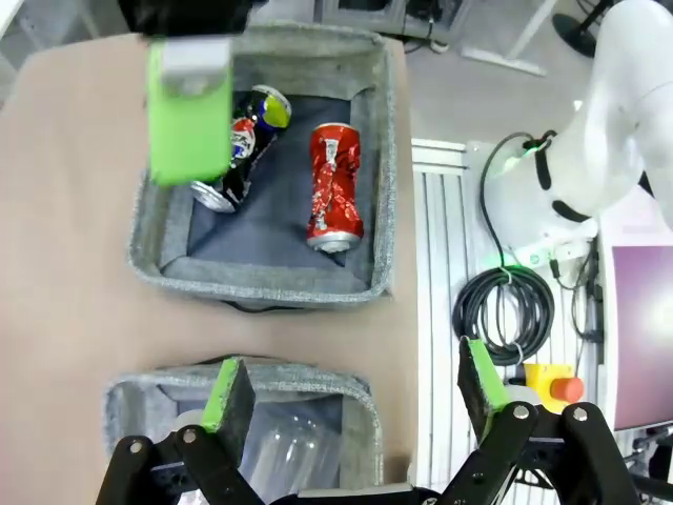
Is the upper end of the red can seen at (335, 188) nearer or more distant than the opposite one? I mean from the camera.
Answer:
More distant
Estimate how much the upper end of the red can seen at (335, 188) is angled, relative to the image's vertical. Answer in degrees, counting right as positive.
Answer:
1
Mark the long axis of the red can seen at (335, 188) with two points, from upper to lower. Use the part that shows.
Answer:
(336, 123) and (334, 253)
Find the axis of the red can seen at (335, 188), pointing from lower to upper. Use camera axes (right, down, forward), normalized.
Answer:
(0.01, -0.97, 0.26)
